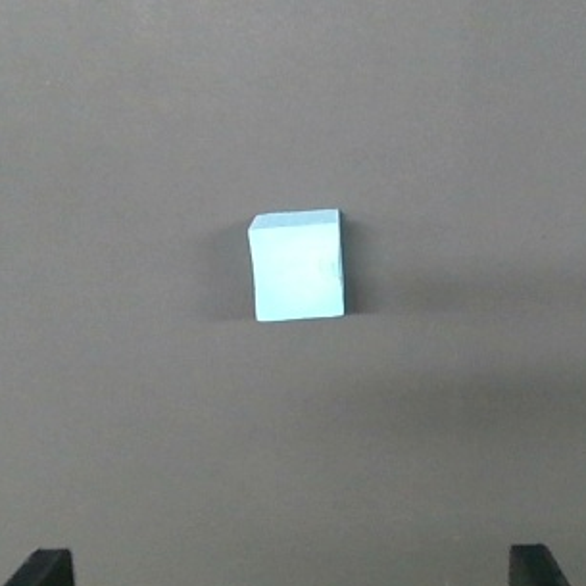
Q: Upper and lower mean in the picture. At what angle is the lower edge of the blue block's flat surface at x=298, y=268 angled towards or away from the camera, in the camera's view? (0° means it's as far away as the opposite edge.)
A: away from the camera by 12°
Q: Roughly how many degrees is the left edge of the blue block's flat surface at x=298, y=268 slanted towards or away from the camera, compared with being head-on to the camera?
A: away from the camera by 4°
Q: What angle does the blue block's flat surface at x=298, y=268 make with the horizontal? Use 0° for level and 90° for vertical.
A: 1°
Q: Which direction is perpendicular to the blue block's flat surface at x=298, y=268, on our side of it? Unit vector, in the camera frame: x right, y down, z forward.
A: [-0.08, 0.23, -0.97]
